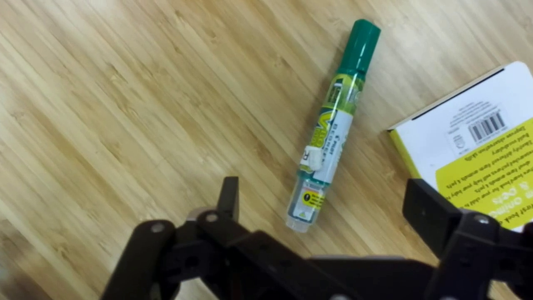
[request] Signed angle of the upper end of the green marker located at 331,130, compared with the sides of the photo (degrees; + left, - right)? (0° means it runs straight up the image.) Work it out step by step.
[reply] Ends: upper 370,20; lower 295,231
Result: -20
